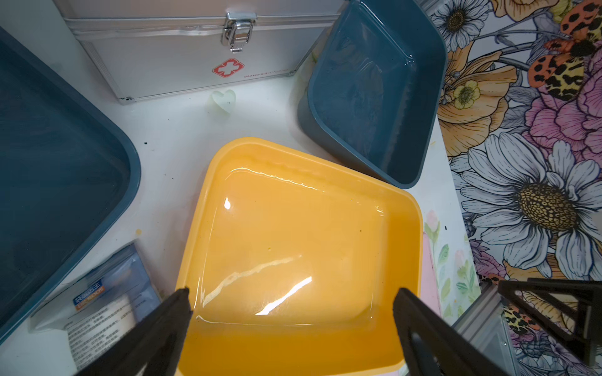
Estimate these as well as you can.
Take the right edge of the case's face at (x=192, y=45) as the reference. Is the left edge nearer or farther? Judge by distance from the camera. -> nearer
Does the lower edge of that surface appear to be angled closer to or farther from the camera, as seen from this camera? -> farther
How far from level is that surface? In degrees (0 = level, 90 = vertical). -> 89°
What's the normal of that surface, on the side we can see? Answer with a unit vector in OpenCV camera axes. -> (0.34, 0.93, 0.11)
